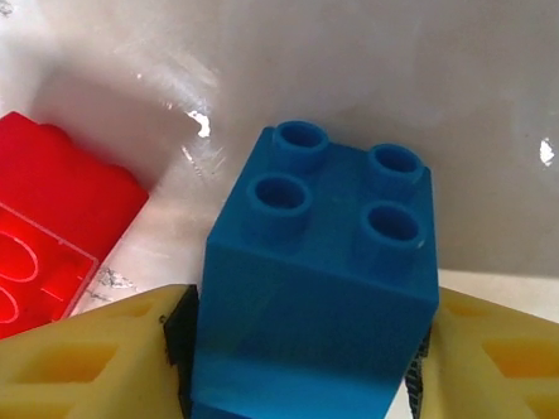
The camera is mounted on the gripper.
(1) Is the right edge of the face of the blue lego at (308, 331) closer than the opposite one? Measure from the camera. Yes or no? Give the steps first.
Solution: Normal (right, down, forward): x=-0.15, y=0.59, z=-0.80
Result: Yes
